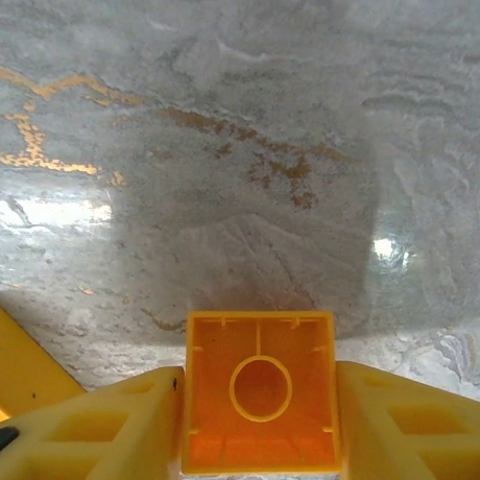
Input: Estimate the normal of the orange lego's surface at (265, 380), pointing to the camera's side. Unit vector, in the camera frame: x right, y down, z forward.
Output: [-0.03, -0.16, -0.99]
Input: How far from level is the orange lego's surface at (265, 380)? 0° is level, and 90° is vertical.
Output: 40°
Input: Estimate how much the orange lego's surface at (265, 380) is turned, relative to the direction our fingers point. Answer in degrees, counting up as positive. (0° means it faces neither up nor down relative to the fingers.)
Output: 36
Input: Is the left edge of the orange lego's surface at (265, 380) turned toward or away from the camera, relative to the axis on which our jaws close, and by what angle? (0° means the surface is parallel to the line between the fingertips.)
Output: Toward by 1°
